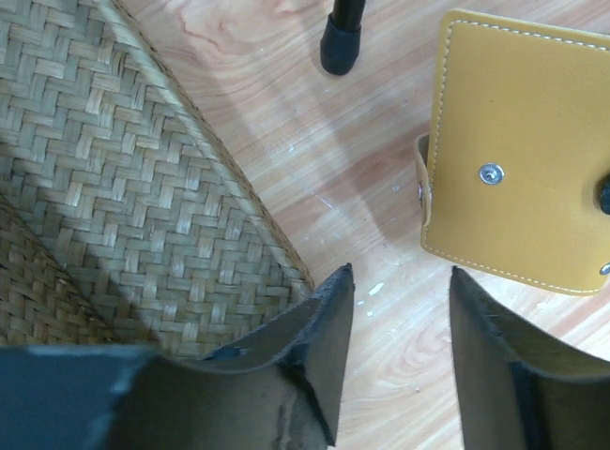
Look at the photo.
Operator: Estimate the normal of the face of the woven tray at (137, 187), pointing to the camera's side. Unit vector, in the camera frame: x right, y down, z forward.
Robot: x=0.03, y=0.00, z=-1.00
